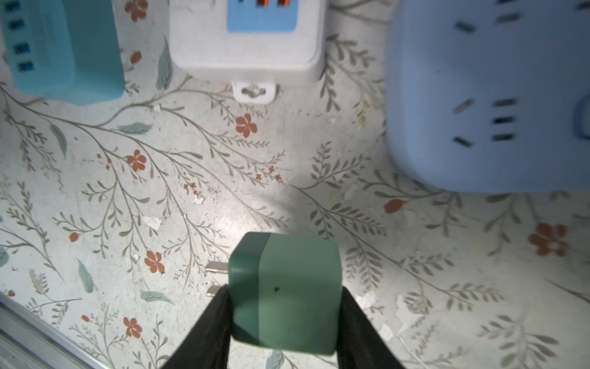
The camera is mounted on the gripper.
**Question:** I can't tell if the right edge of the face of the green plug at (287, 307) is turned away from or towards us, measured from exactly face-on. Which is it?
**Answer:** towards us

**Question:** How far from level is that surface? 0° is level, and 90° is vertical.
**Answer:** 6 deg

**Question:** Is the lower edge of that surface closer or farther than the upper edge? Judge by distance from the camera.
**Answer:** farther

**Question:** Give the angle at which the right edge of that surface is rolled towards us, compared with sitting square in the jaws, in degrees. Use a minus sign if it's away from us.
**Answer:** 8

